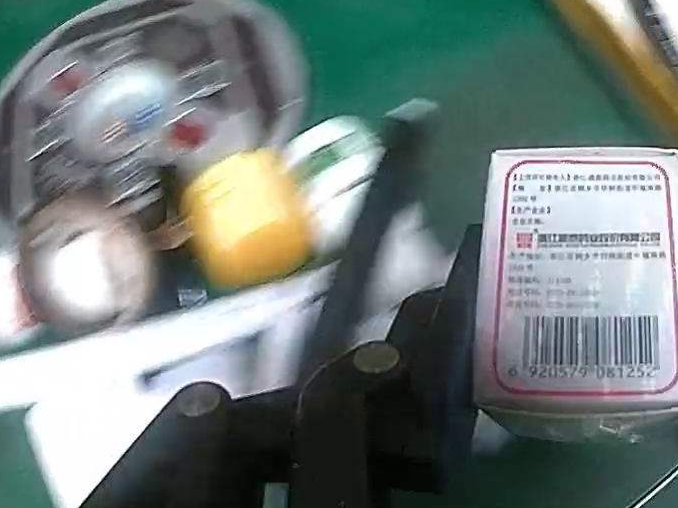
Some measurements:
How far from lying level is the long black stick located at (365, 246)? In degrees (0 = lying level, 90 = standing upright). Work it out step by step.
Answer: Ends: upper (425, 100); lower (311, 392)
Axis, lower to upper (right, down, forward): [0.36, -0.84, 0.40]
Up: [-0.13, -0.48, -0.87]
Result: 1°
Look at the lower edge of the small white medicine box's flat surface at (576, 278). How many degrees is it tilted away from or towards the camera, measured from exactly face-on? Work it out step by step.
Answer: Normal (right, down, forward): [-0.26, -0.46, -0.85]
Result: Towards the camera by 25°
